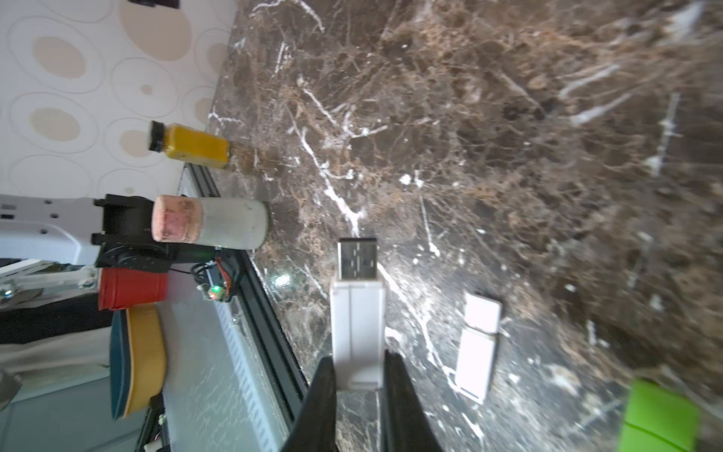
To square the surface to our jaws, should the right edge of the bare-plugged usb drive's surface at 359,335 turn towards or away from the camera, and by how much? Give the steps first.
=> Normal (right, down, forward): (-0.04, 0.25, -0.97)
Line between the fingertips: (1.00, 0.01, 0.00)
Result: turn it 2° away from the camera
